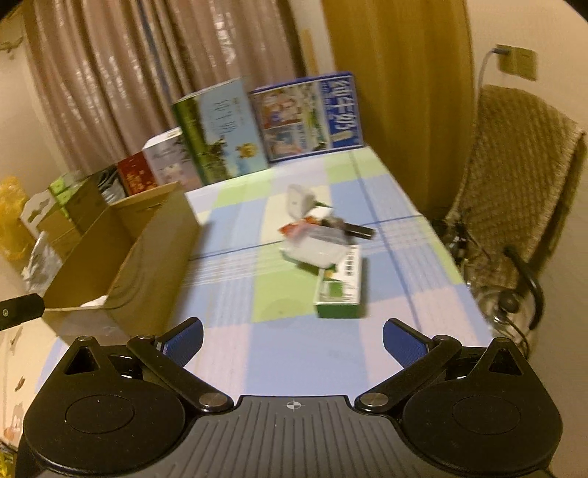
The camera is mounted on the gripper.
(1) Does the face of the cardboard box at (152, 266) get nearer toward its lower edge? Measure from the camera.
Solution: yes
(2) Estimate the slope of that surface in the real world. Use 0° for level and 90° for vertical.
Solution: 89 deg
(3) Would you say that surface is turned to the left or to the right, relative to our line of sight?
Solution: right
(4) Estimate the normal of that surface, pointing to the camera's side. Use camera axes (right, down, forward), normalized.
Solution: (0.98, -0.15, -0.11)
